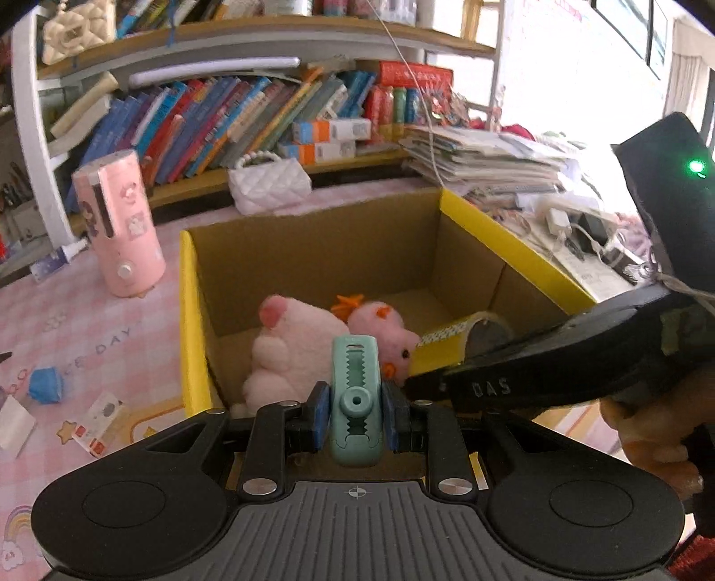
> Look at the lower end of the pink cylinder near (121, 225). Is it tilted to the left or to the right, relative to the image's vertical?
Right
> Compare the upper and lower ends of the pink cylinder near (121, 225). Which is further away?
Lower
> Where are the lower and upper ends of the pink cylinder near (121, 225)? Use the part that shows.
(143, 292) and (104, 156)
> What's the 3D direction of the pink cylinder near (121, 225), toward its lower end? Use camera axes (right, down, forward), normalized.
[-0.05, 0.80, 0.60]
